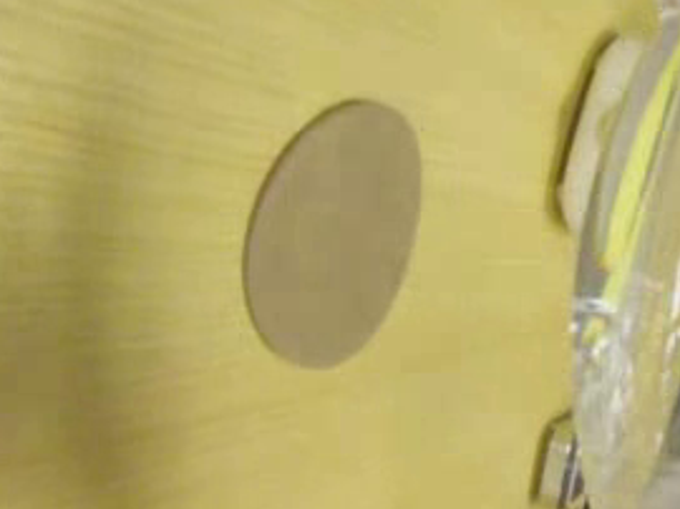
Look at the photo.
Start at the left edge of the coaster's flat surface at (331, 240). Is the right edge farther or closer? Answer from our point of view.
Farther
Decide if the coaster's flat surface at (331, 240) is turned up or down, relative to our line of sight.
Down
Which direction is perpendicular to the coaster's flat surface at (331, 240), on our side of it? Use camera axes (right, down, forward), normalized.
x=0.78, y=0.15, z=-0.61
